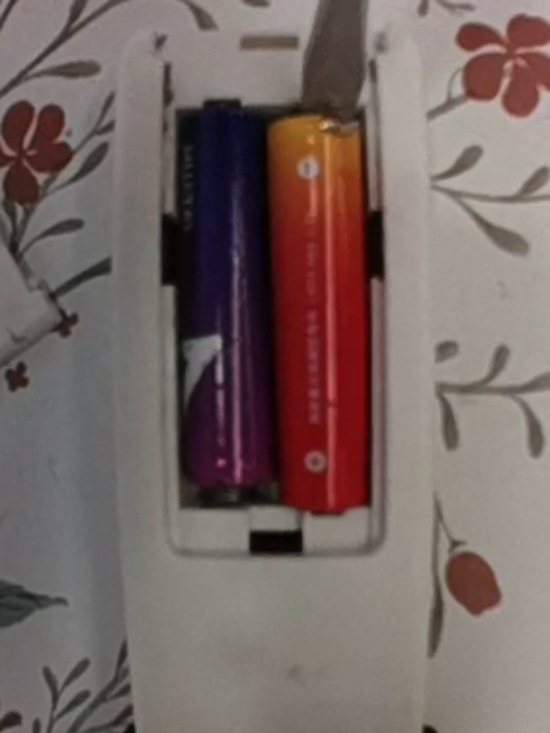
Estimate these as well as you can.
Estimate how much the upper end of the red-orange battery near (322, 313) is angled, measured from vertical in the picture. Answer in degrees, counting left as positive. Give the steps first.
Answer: Ends: upper (311, 115); lower (329, 512)
Result: 3
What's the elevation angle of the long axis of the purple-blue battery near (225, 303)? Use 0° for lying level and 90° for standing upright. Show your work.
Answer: Ends: lower (227, 502); upper (225, 104)
Axis, upper to lower (right, down, forward): x=0.01, y=1.00, z=-0.04
Up: x=-0.02, y=0.00, z=-1.00
Result: 2°
